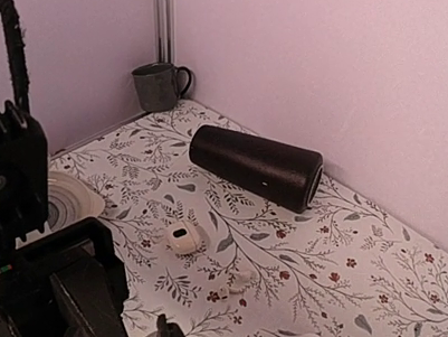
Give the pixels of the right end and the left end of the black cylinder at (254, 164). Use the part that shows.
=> (316, 187) and (191, 141)
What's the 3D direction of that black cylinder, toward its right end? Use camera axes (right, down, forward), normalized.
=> x=0.84, y=0.33, z=-0.43
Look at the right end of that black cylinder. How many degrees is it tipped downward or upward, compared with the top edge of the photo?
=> Down by 20 deg
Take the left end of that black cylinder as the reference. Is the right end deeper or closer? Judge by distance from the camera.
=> Closer
